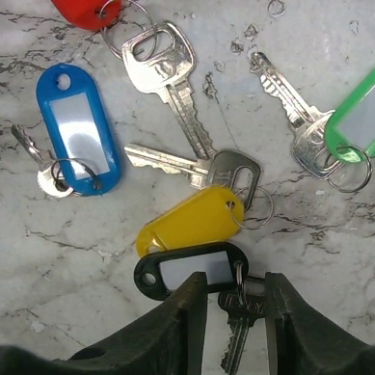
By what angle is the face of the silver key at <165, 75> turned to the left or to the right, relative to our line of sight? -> Left by 13 degrees.
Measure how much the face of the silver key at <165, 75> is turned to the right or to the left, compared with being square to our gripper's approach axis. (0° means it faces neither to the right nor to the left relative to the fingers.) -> Left by 2 degrees.
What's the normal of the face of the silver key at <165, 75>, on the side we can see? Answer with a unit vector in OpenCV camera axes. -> (-0.17, 0.19, -0.97)
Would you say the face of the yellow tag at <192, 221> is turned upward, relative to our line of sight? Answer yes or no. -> No.
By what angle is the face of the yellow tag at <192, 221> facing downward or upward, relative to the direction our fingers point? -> Up by 33 degrees.
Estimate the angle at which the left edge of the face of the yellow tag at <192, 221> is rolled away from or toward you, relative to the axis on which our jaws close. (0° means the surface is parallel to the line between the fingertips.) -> Away by 5 degrees.
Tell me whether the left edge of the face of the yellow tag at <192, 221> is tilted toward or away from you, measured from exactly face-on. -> Away.
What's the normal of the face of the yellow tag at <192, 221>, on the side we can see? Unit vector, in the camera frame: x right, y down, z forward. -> (-0.24, 0.18, -0.95)
